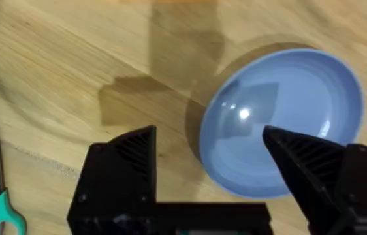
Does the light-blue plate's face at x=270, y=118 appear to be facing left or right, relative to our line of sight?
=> right
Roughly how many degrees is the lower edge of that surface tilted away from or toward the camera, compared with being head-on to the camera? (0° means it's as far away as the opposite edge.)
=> away by 26°
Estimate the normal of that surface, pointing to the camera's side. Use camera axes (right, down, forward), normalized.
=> x=0.19, y=0.38, z=-0.90
